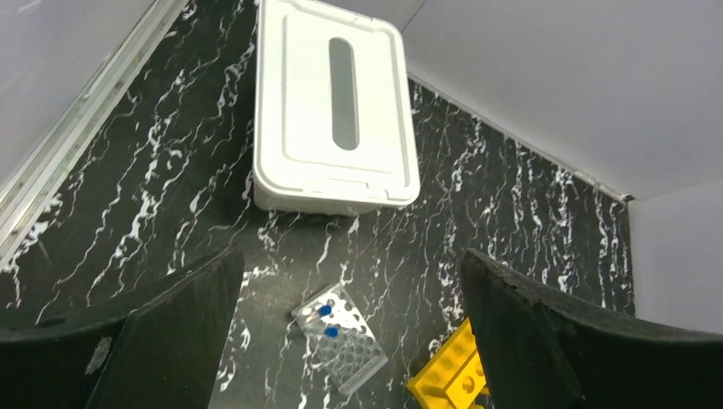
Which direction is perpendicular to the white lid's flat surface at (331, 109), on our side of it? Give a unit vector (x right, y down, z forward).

x=0.44, y=-0.29, z=-0.85

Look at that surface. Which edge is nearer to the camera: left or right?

Left.

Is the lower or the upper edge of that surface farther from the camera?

Upper.

